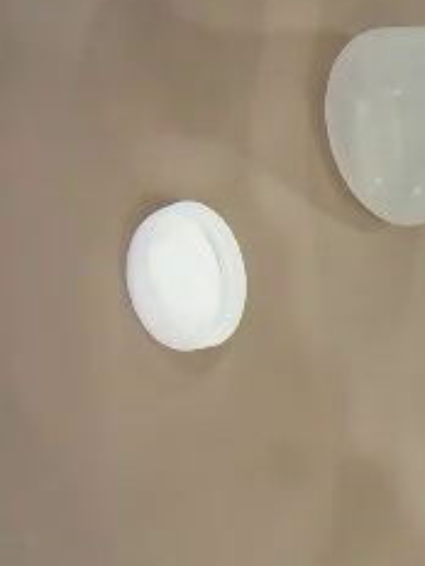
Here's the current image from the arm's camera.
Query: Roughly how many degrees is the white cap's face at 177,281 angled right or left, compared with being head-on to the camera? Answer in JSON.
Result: {"direction": "right", "degrees": 38}
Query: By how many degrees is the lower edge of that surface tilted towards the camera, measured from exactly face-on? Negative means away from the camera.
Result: 5
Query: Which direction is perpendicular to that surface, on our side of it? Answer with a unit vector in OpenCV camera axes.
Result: (0.64, -0.07, -0.76)
